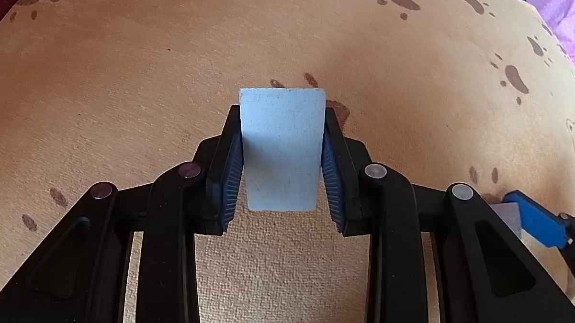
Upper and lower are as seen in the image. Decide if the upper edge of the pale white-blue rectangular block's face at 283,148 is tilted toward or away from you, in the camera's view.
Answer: Toward.
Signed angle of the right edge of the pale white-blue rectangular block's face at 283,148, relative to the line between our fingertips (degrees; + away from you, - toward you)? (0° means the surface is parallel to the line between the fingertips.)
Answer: -2
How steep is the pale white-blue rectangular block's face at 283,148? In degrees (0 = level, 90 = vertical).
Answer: 60 degrees.
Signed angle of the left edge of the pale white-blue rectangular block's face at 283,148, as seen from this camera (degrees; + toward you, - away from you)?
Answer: -1
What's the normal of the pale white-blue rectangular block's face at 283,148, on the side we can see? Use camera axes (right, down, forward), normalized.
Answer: [-0.01, 0.59, -0.81]
